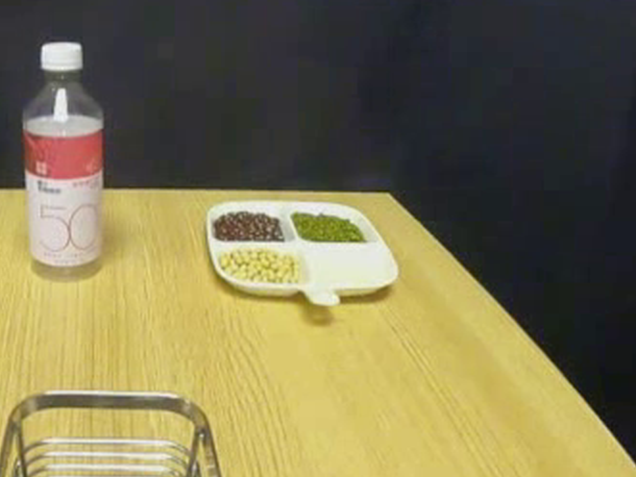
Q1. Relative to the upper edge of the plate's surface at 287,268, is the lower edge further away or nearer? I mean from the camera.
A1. Nearer

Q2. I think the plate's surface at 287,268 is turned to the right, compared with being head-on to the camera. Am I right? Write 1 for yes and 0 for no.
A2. 1

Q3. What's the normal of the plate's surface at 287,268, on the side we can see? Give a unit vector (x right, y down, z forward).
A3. (0.14, -0.87, -0.46)

